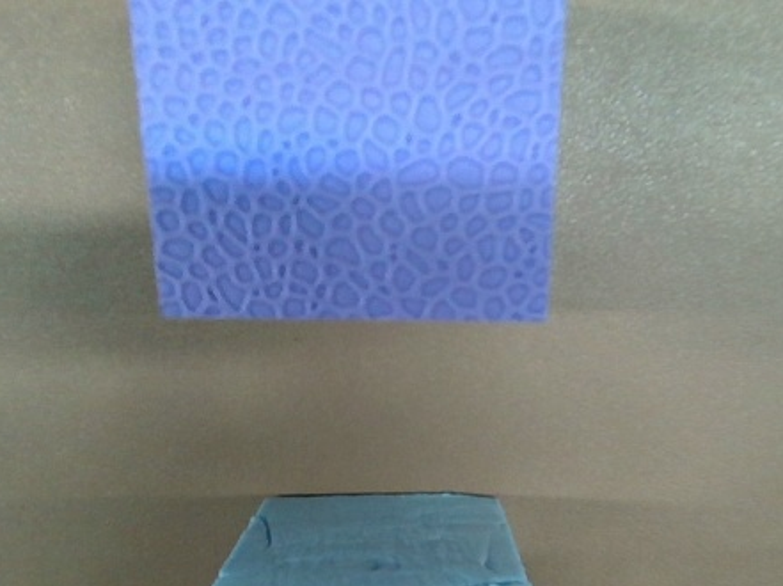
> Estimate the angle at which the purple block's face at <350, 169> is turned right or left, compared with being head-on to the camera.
6° left.
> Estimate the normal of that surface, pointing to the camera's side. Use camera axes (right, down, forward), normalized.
[-0.05, 0.11, -0.99]
